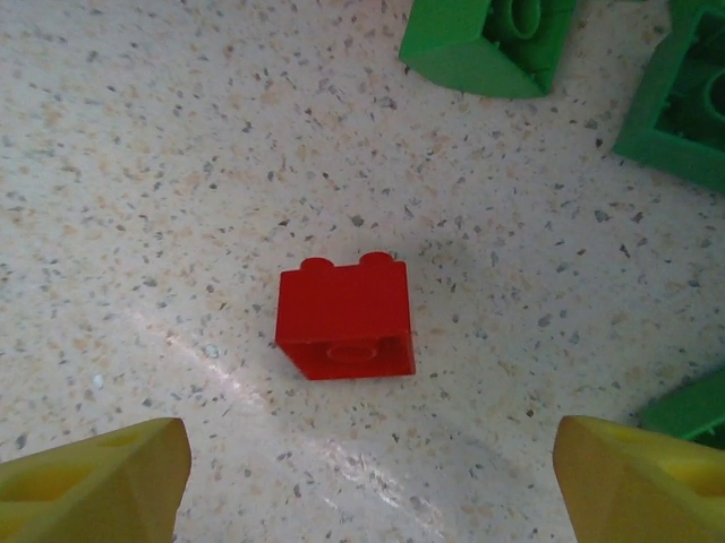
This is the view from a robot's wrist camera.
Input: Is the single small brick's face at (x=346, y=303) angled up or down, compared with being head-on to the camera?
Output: up
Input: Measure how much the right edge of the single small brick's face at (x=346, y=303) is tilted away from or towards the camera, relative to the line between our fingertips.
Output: towards by 6 degrees
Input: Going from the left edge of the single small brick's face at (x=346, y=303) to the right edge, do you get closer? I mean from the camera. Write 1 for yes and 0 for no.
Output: 1
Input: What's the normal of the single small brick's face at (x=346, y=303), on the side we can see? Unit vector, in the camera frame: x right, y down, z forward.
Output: x=-0.12, y=-0.48, z=-0.87
